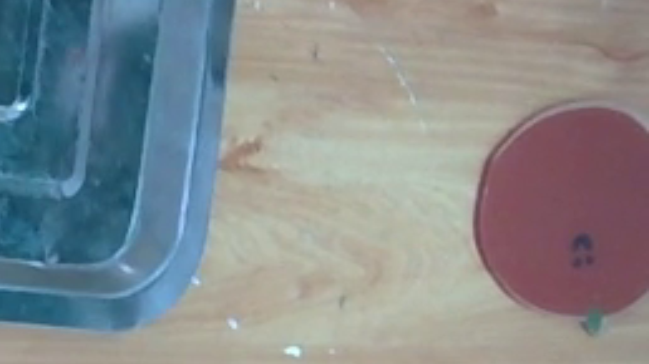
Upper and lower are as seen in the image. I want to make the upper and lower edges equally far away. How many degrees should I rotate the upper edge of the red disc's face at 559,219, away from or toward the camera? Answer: turn it away from the camera by 4°
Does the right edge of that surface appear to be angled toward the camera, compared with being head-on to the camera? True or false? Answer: false
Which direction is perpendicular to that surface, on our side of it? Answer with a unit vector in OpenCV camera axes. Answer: [0.70, 0.01, -0.72]
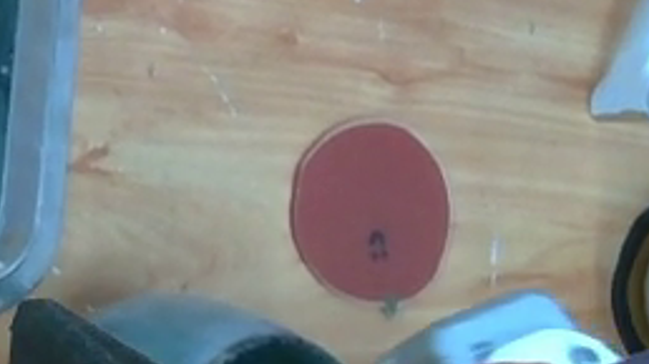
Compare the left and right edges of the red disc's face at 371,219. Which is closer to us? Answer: the left edge
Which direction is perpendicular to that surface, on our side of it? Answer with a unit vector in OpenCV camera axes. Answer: [0.72, -0.04, -0.69]
